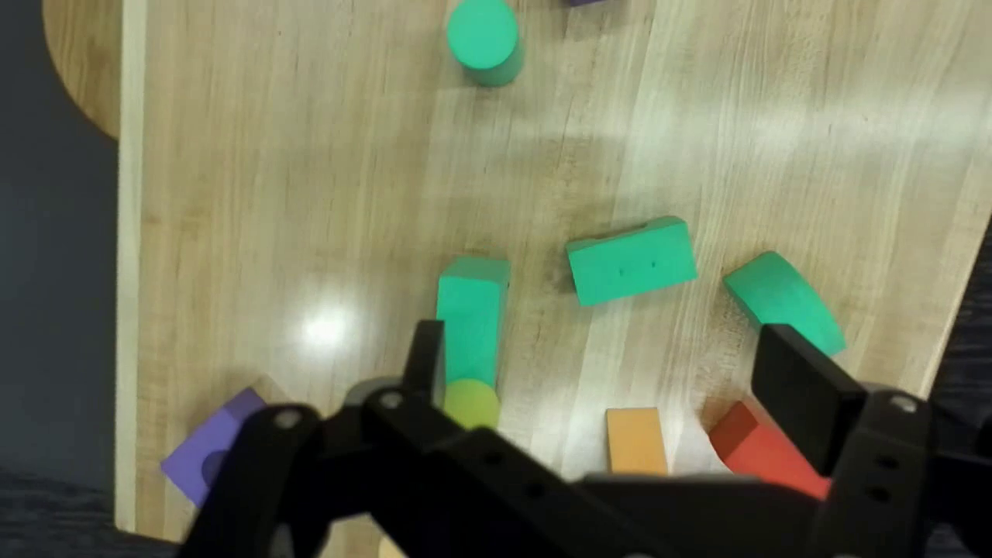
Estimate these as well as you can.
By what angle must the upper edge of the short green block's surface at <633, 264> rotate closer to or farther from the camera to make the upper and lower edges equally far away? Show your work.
Normal (right, down, forward): (-0.11, 0.20, -0.97)
Result: turn it farther from the camera by 10°
